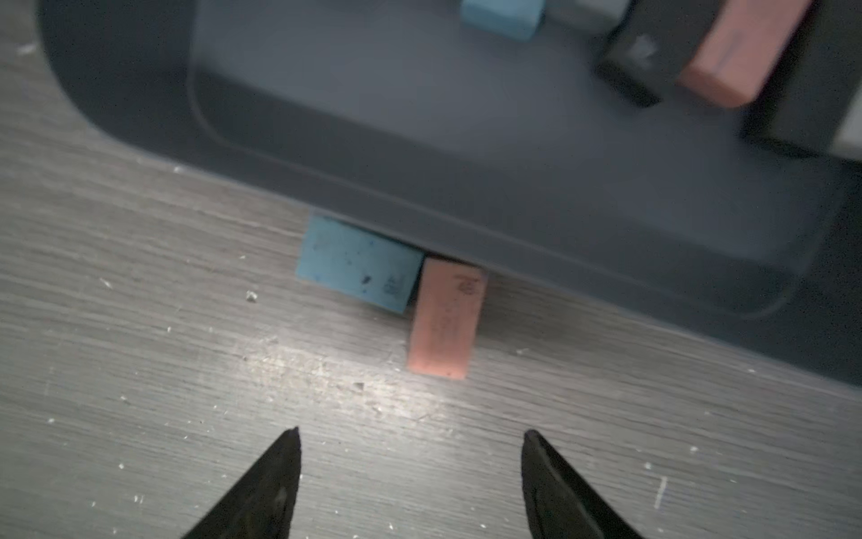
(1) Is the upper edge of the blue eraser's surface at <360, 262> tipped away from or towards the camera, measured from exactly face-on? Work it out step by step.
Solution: Normal (right, down, forward): (0.09, 0.23, -0.97)
Result: Towards
